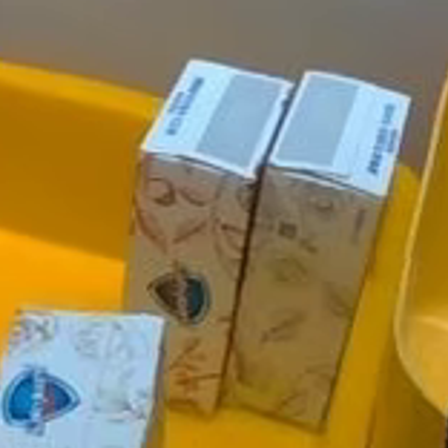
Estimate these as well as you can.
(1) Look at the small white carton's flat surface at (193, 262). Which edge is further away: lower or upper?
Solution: the lower edge
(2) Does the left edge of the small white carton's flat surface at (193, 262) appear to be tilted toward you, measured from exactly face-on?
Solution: no
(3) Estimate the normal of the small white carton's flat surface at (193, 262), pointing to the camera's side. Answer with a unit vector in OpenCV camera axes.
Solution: (-0.24, 0.54, -0.80)
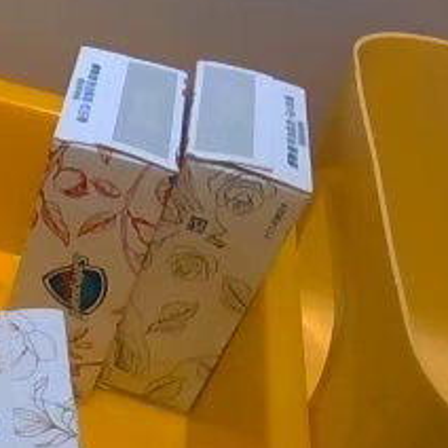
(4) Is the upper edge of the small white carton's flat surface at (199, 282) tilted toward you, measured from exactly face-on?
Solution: yes
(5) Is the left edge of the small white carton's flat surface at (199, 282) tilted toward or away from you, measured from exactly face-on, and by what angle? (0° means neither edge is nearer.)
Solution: 3° away from me
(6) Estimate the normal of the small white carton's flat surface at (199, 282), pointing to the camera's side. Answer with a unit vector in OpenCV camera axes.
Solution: (-0.02, 0.58, -0.81)
